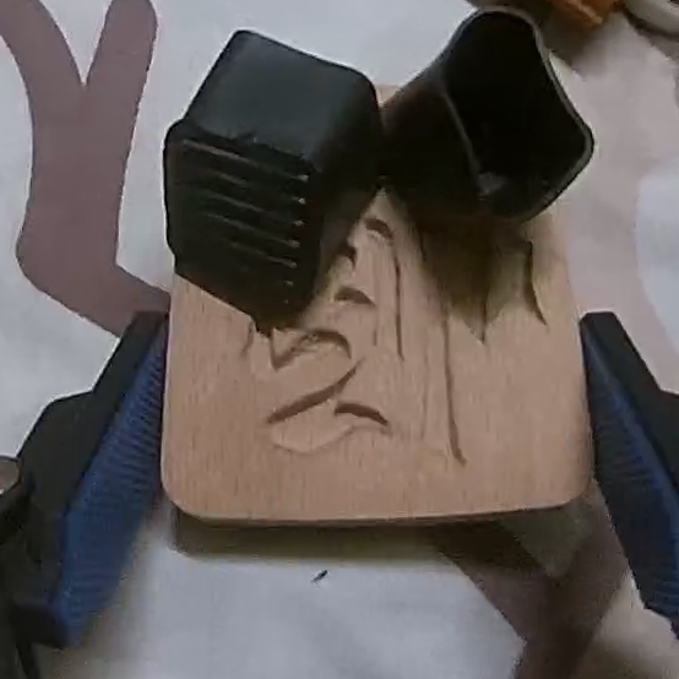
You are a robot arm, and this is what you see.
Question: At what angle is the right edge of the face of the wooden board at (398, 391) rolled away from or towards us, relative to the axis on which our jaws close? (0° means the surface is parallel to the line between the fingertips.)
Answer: Away from us by 3 degrees.

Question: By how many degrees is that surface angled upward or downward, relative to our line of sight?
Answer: Upward by 9 degrees.

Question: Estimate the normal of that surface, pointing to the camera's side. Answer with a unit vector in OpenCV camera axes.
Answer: [0.03, -0.23, -0.97]

